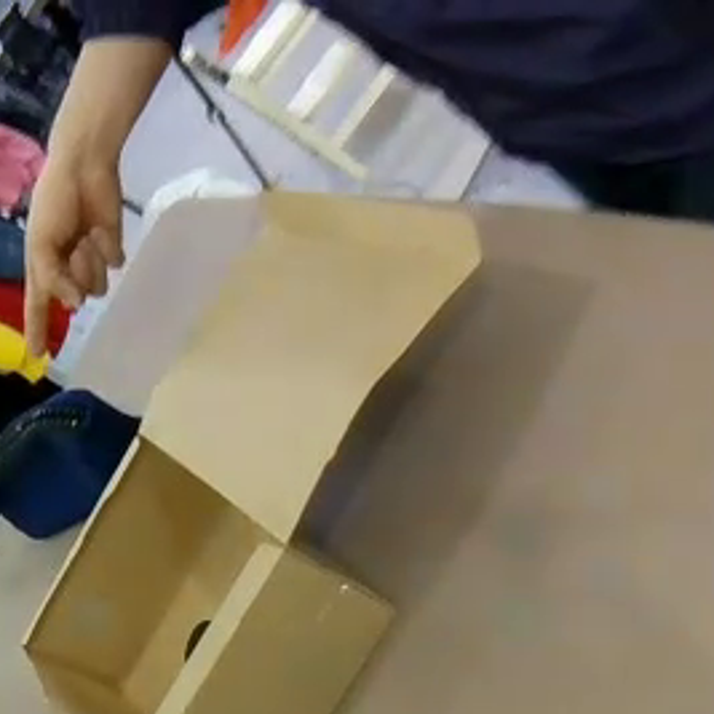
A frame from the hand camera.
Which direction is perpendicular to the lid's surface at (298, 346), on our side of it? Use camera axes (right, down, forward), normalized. [-0.69, -0.52, -0.51]
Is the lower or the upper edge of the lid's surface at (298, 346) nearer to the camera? the lower edge
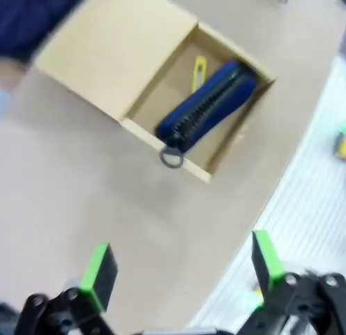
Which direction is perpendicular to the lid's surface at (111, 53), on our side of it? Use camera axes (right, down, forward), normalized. [0.11, -0.03, -0.99]
